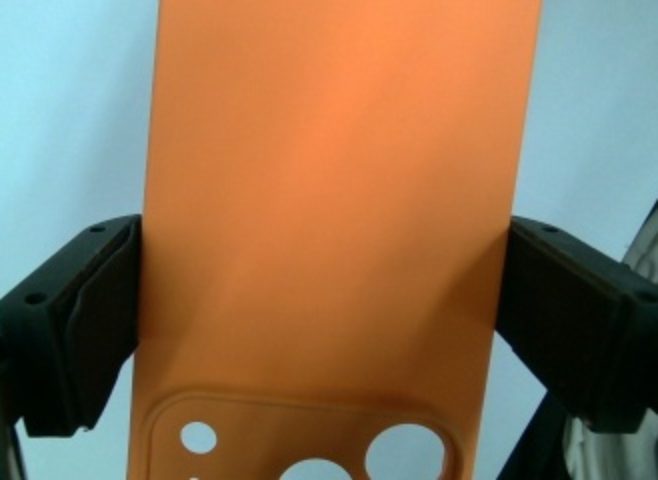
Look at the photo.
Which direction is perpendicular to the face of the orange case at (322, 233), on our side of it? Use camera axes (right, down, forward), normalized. (0.10, 0.10, -0.99)
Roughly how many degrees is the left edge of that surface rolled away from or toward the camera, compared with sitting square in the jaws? Toward by 1 degree.
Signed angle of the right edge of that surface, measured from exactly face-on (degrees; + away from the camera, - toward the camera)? 5
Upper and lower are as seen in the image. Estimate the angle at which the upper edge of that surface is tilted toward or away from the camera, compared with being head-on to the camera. Toward by 5 degrees.
